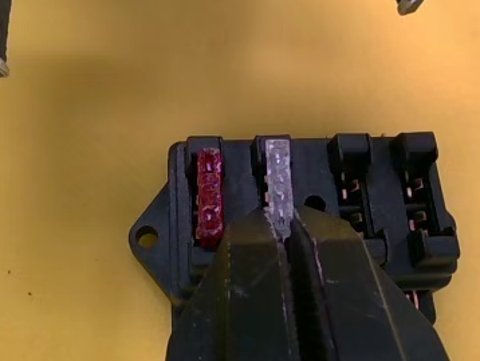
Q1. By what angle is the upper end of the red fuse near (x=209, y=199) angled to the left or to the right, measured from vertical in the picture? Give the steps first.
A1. Ends: upper (x=209, y=149); lower (x=210, y=248)
Result: 0°.

